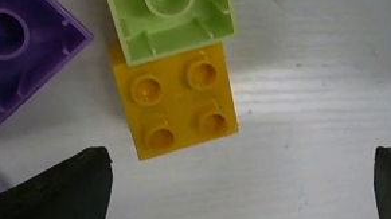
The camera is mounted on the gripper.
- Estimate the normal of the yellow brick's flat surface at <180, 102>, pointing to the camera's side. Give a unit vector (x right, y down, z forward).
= (0.18, 0.44, -0.88)
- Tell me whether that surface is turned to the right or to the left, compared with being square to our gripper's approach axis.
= right
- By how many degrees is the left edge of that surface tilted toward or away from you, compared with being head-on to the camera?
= 10 degrees toward
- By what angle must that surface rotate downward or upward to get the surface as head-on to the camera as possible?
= turn it 26 degrees up
